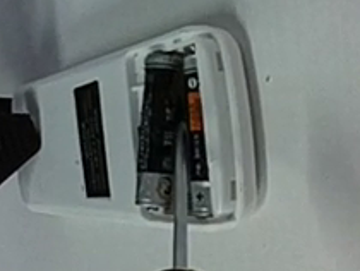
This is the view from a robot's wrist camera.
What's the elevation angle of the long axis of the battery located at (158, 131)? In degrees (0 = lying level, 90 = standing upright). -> 7 degrees
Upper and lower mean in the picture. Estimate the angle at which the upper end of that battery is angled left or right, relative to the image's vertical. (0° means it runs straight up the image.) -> right by 5 degrees
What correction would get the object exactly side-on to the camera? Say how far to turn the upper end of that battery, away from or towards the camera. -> turn it away from the camera by 5 degrees
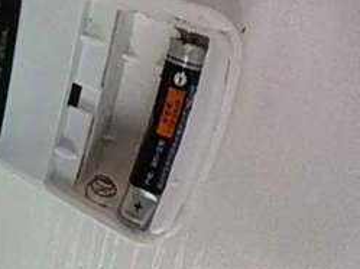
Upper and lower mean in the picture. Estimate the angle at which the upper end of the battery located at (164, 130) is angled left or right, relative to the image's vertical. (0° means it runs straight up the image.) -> right by 17 degrees
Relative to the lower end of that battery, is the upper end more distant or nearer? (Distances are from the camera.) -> nearer
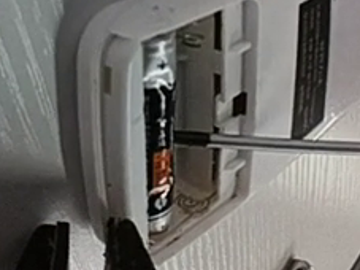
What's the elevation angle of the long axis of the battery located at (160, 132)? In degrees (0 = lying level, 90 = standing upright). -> 0 degrees
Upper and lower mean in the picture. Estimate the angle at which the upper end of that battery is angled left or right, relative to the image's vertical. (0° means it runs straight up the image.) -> left by 1 degree
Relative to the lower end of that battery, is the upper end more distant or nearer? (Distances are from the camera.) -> nearer
